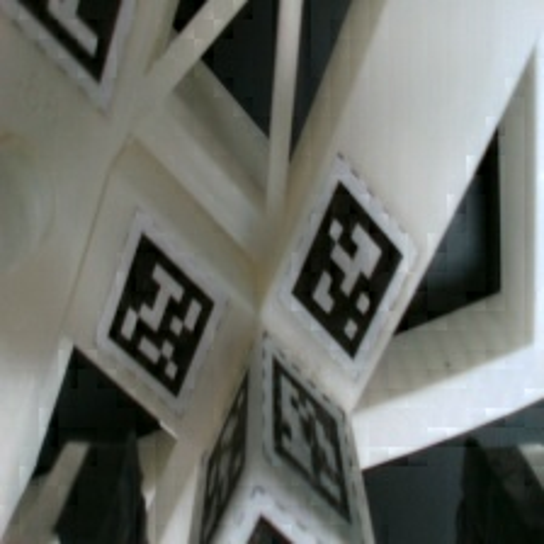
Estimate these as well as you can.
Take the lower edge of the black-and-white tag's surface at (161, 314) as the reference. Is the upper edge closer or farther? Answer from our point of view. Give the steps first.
Normal (right, down, forward): (0.00, 0.40, -0.92)
Result: closer
